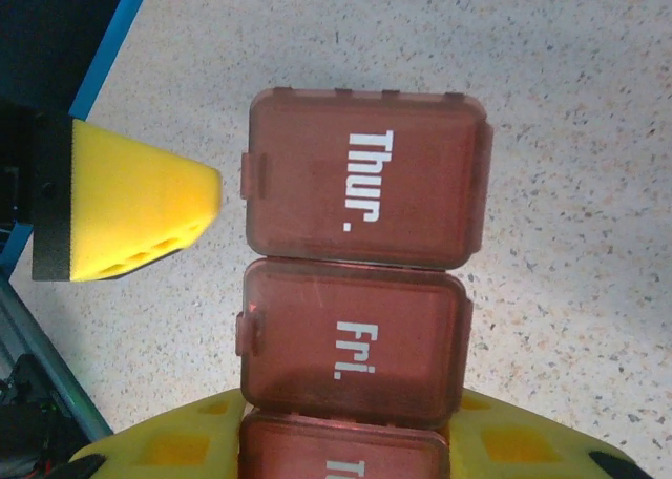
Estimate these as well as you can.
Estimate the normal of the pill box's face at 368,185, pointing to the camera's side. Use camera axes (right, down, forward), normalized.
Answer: [-0.15, 0.07, -0.99]
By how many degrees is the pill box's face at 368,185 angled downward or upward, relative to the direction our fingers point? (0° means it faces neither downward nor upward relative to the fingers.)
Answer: up by 20 deg
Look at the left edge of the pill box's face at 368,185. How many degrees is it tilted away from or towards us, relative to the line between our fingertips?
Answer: away by 8 deg
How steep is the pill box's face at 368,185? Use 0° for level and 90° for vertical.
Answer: 29 deg
